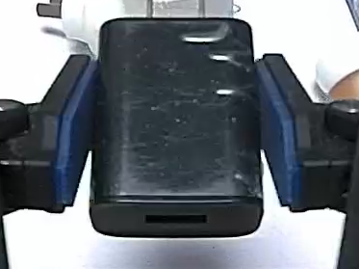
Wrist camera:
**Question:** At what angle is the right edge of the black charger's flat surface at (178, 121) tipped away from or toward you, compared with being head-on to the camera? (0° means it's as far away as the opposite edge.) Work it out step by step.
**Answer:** Normal (right, down, forward): x=-0.03, y=-0.42, z=-0.91
Result: 2° toward

